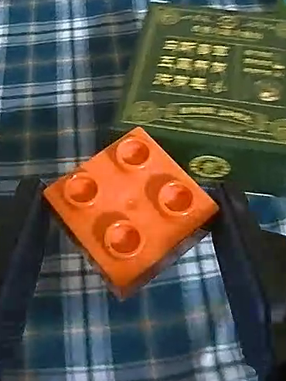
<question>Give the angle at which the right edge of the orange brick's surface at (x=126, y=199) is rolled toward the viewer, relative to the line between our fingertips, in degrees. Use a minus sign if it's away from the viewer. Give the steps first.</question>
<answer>Normal (right, down, forward): x=-0.02, y=-0.43, z=-0.90
Line between the fingertips: x=1.00, y=0.00, z=0.05
Result: 4</answer>
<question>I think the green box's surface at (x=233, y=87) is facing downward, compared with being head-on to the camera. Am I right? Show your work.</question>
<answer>Normal (right, down, forward): x=-0.03, y=-0.48, z=-0.88
Result: no</answer>
